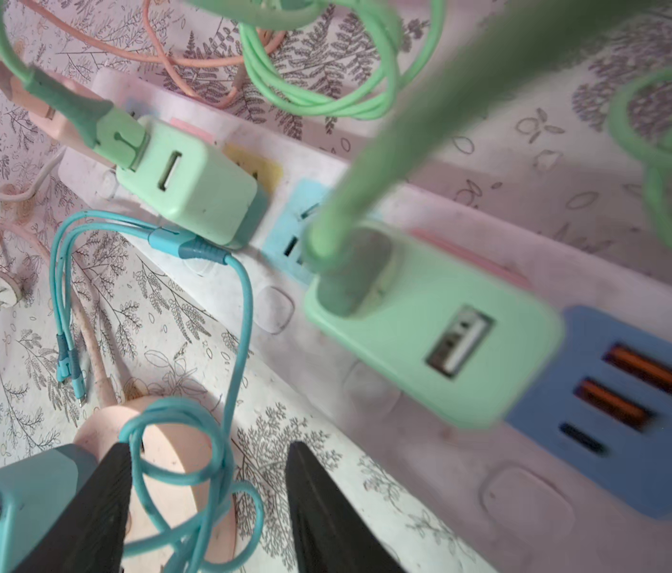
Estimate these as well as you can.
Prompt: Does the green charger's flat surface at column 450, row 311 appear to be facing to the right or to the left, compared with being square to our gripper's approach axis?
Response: Left.

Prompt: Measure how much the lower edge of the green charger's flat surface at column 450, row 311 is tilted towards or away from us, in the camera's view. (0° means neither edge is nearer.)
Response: Towards by 2°.

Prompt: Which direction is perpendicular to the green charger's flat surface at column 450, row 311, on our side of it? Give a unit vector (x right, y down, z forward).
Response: [-0.11, -0.09, -0.99]

